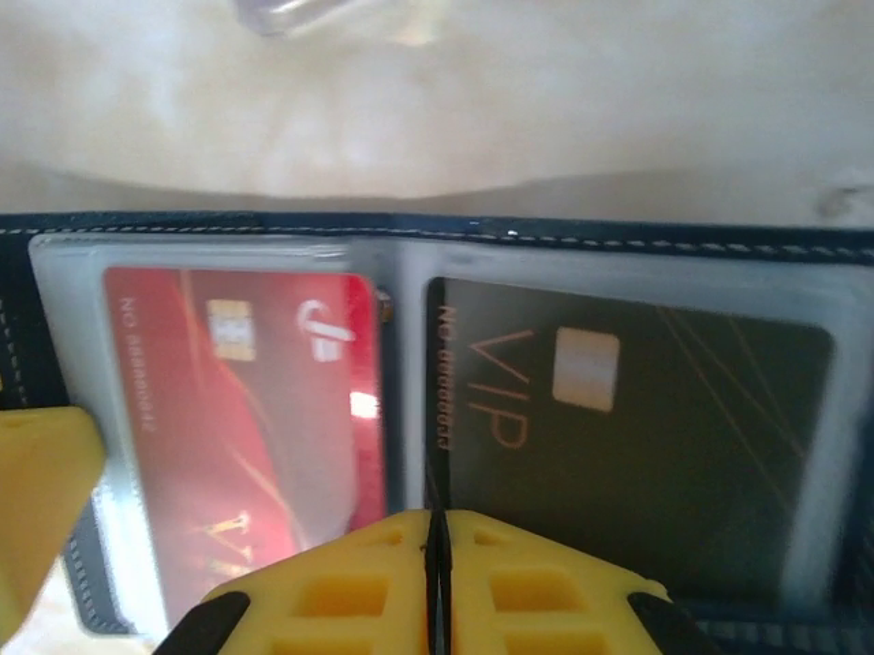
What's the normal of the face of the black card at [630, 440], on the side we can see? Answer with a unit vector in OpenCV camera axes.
x=-0.22, y=0.24, z=-0.95
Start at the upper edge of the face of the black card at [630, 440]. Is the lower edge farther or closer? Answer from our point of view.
farther
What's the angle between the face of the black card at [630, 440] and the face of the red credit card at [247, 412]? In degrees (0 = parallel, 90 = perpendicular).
3°
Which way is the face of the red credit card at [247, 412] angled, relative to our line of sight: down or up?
down
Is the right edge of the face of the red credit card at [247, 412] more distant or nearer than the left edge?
nearer
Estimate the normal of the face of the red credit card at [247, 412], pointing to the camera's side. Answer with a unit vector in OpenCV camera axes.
x=-0.26, y=0.27, z=-0.93
